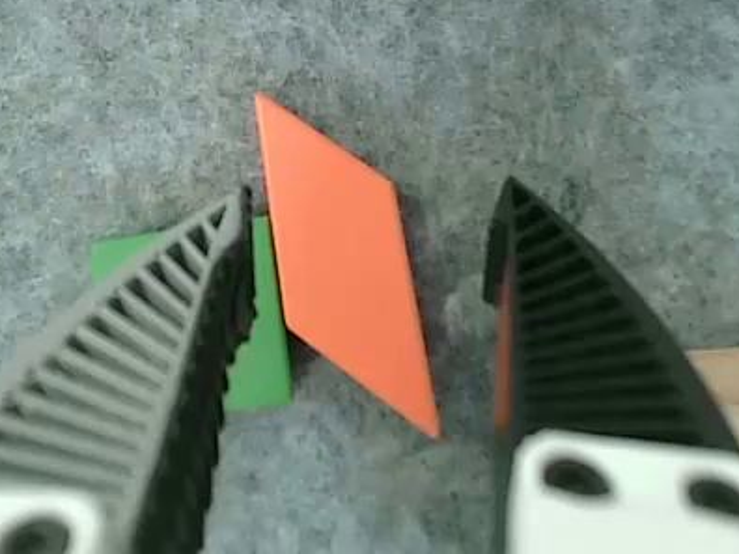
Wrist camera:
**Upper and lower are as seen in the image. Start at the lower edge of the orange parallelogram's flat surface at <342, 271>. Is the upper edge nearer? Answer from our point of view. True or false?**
false

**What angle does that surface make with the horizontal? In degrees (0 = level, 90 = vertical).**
7 deg

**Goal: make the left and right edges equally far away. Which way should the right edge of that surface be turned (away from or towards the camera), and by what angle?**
turn it away from the camera by 4 deg

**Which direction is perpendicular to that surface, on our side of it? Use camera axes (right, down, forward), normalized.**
(-0.05, -0.14, -0.99)

